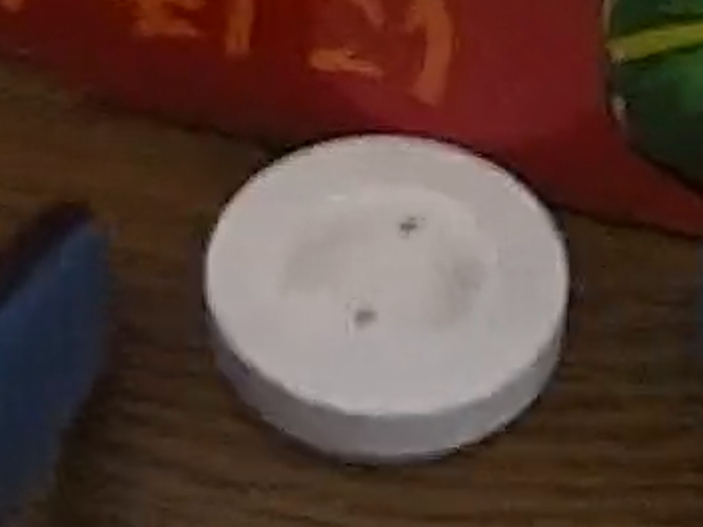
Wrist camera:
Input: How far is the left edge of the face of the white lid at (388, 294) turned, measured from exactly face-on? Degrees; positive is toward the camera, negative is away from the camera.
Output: 1
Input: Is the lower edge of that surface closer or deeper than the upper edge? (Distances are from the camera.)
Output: closer
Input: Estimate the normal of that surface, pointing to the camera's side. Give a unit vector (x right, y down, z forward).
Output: x=0.00, y=-0.58, z=-0.81
